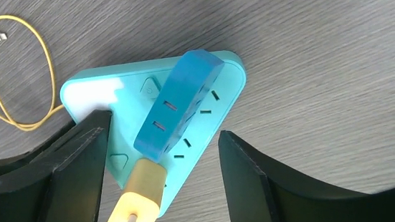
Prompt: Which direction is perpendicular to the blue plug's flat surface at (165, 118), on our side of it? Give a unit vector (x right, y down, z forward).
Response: (-0.12, 0.32, -0.94)

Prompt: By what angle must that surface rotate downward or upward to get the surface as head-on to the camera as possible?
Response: Turn it up by 21°.

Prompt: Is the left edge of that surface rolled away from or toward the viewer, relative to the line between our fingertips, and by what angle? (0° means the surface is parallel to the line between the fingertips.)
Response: Away by 13°.

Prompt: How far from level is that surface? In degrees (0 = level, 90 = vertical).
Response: 10°.

